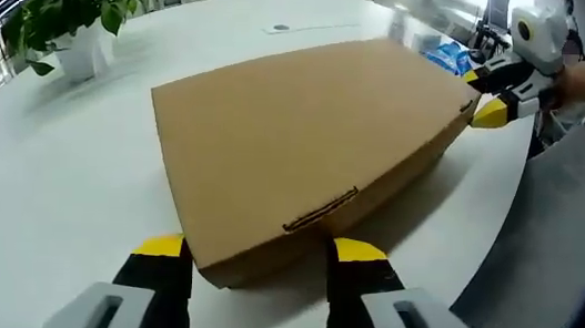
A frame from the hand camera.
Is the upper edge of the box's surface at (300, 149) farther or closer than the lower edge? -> farther
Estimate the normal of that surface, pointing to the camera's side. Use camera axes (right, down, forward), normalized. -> x=0.06, y=-0.62, z=-0.78
